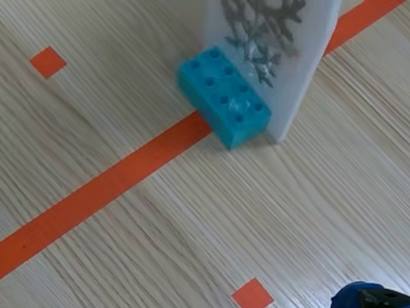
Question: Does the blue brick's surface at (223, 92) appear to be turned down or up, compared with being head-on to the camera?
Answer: Up

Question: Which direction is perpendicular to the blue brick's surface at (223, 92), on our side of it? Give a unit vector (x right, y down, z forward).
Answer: (0.03, -0.41, -0.91)

